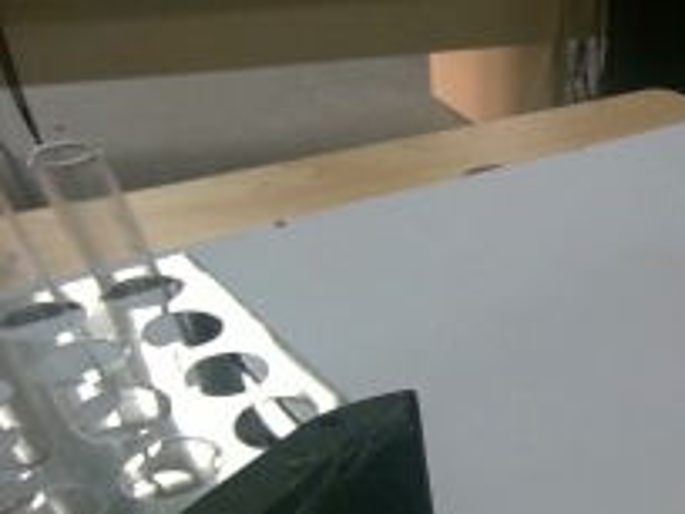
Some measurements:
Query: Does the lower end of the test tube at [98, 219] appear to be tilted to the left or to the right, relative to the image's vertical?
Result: right
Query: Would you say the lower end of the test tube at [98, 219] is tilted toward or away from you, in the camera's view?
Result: away
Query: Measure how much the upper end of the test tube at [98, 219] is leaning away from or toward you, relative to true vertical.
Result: 1 degree toward
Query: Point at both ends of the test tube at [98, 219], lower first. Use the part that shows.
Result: [137, 289] and [54, 142]
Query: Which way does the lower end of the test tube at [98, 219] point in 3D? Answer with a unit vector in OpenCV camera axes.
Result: (0.19, 0.81, 0.55)
